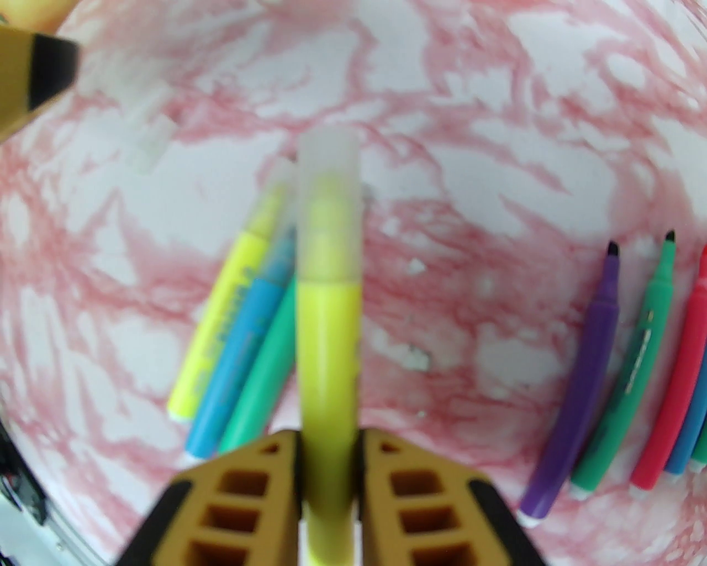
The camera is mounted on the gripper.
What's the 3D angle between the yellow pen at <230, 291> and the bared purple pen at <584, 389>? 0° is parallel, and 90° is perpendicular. 10 deg
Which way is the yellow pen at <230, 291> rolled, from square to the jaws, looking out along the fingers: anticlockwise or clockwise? clockwise
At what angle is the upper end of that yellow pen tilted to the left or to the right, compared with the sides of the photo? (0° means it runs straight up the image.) 24 deg right
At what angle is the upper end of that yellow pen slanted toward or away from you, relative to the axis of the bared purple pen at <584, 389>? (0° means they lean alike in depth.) 3 deg toward
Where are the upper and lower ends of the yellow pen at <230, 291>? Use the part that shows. <293, 163> and <176, 420>
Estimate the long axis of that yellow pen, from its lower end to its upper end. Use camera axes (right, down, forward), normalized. (0.43, -0.90, 0.04)
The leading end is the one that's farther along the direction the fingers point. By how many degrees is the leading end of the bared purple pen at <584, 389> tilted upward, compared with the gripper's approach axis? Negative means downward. 59
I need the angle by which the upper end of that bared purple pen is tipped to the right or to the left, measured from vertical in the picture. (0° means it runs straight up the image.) 18 deg right
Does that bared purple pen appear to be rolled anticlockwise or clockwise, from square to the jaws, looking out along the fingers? clockwise
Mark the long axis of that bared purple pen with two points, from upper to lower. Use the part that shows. <613, 241> and <523, 526>
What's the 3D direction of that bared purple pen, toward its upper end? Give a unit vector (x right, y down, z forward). (0.26, -0.97, 0.03)
